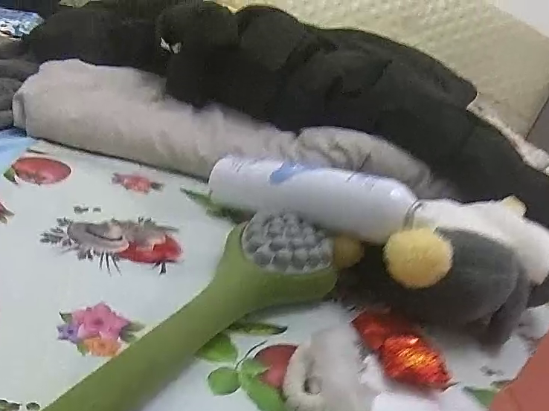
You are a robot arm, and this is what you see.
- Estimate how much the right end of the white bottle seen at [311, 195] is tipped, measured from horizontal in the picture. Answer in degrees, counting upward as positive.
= -13
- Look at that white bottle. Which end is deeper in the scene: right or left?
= The left end.
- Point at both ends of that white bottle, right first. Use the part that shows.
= [412, 221] and [209, 175]
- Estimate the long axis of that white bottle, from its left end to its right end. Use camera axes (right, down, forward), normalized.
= (0.79, 0.19, -0.58)
